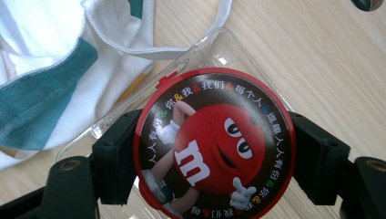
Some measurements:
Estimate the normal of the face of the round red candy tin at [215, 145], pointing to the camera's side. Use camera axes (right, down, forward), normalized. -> x=0.01, y=0.01, z=-1.00
